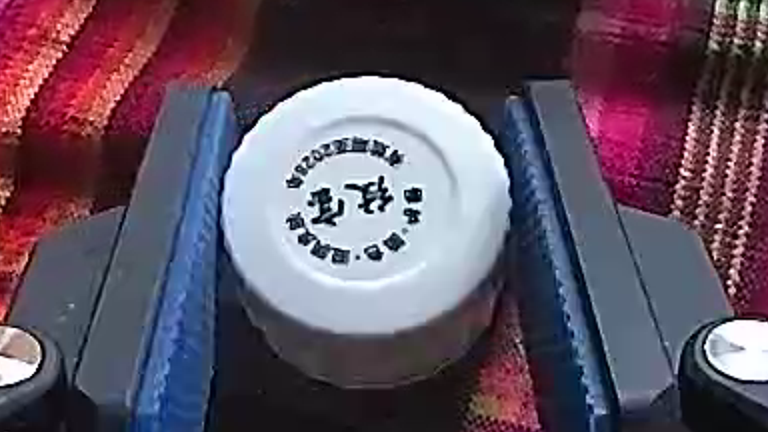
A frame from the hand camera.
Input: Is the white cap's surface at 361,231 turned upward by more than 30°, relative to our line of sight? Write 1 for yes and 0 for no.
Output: 0
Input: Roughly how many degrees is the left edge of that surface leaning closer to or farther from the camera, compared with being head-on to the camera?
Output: farther by 4°
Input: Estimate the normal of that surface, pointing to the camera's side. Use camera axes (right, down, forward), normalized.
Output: (-0.05, -0.26, -0.96)
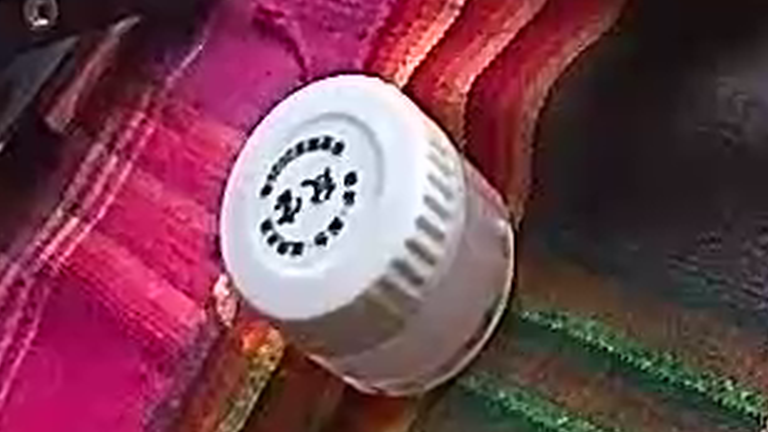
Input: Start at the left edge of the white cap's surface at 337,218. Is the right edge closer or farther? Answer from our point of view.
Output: closer
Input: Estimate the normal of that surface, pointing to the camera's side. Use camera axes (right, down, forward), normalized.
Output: (-0.54, -0.43, -0.72)
